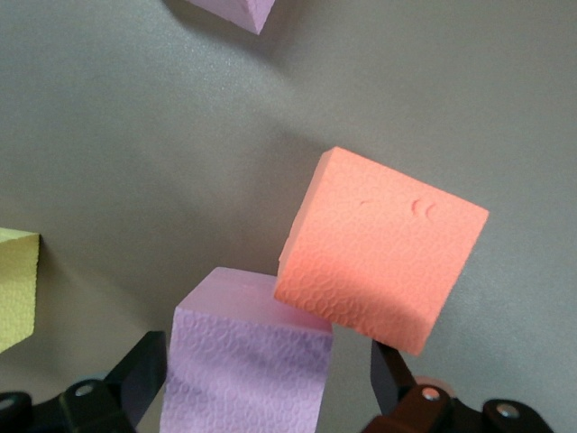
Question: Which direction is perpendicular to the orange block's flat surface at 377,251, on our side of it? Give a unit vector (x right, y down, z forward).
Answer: x=-0.03, y=0.10, z=-0.99

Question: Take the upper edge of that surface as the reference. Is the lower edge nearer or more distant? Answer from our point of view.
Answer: More distant

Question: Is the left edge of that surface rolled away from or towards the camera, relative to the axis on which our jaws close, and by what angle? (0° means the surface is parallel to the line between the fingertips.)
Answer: Away from the camera by 1°

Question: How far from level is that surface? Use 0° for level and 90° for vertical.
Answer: 1°

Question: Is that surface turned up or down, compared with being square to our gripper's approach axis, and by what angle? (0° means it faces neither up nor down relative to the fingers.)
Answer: Down by 1°

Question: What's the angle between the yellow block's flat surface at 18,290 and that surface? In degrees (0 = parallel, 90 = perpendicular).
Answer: 88°

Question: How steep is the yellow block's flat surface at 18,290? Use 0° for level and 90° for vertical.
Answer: 88°

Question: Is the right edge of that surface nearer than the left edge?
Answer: No

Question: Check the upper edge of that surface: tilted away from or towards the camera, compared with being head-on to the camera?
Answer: Towards the camera

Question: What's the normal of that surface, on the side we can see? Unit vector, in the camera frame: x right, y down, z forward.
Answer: x=0.98, y=0.17, z=-0.04

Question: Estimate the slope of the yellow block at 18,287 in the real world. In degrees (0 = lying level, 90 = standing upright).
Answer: 1°

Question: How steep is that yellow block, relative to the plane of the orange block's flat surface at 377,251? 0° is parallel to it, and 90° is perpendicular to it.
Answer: 2°

